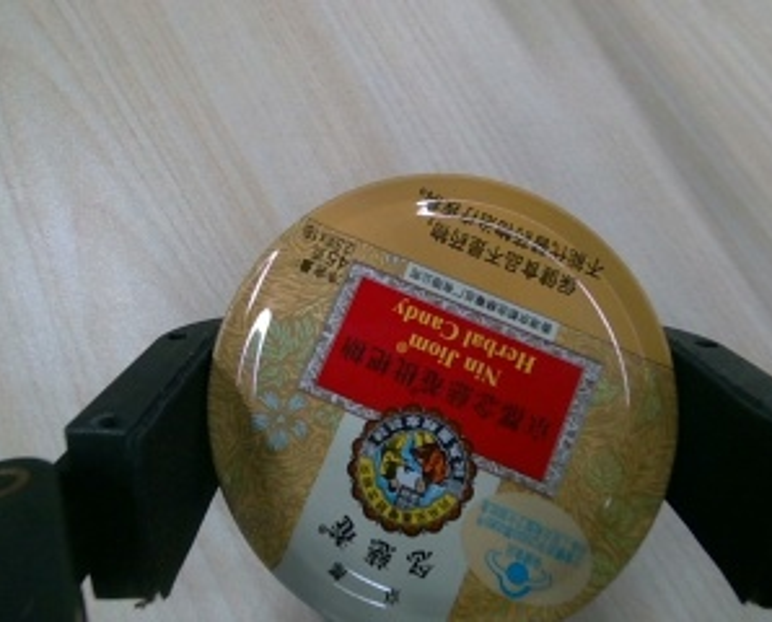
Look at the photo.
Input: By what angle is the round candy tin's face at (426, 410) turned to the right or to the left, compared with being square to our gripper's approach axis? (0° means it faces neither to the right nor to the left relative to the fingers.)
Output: 2° to the left
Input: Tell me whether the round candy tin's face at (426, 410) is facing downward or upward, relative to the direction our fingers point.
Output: upward
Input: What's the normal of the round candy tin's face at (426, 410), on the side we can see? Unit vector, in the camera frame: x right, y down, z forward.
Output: [-0.01, -0.07, -1.00]
